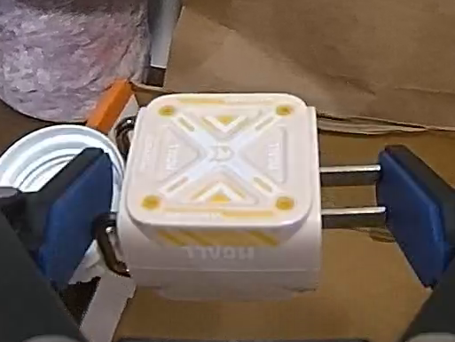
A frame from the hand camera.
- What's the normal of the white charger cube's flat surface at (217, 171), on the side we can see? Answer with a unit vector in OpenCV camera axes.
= x=-0.08, y=-0.65, z=-0.75
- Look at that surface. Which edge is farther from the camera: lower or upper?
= Upper.
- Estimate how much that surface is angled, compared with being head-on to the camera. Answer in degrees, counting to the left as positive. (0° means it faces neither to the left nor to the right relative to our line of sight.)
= 7
